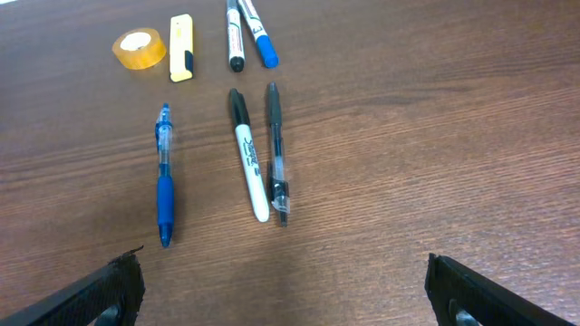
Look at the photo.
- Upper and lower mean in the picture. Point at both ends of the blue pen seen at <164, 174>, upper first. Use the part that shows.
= <163, 103> and <166, 246>
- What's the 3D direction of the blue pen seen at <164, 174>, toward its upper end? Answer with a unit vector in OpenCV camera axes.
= x=-0.27, y=-0.75, z=0.60
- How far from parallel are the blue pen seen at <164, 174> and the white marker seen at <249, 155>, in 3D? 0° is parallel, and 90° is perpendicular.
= 4°.
